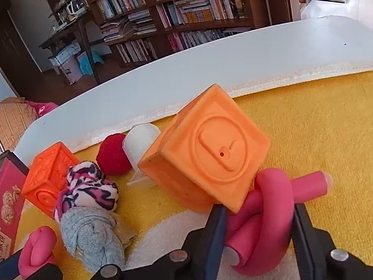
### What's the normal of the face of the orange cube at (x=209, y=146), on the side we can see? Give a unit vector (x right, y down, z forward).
[0.37, -0.30, -0.88]

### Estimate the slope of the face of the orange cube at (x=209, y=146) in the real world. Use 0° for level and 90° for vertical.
54 degrees.

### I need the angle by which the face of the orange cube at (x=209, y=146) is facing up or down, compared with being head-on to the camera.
18 degrees up.

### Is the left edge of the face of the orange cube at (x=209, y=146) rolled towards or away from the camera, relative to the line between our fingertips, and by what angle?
38 degrees towards.

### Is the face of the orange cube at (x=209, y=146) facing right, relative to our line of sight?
Yes.

